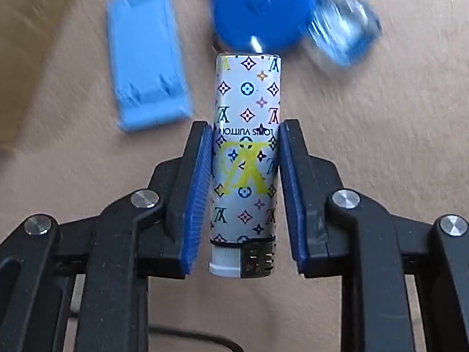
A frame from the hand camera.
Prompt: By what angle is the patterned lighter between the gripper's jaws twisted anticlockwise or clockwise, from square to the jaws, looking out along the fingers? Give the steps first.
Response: Ends: upper (251, 54); lower (239, 277)
Axis, lower to upper (right, down, forward): x=0.05, y=-0.99, z=-0.12
Fingers: x=0.02, y=-0.60, z=0.80
Result: Clockwise by 3 degrees.

